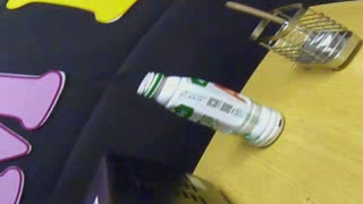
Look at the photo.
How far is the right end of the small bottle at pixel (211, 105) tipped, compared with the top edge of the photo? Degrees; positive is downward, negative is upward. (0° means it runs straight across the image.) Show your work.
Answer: Ends: right (279, 134); left (140, 82)
Result: 20
